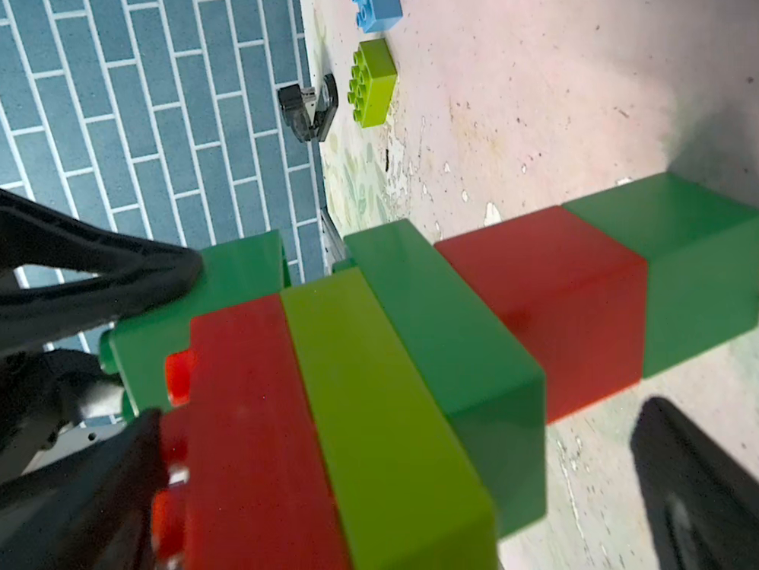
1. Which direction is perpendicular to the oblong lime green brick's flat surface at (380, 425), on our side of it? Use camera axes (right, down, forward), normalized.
x=-0.09, y=-0.80, z=-0.60
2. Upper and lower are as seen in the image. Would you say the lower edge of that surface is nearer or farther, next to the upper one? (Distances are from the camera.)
Nearer.
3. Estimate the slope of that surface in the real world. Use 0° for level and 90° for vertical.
89 degrees.
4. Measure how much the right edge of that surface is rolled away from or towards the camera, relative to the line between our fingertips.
Towards the camera by 5 degrees.
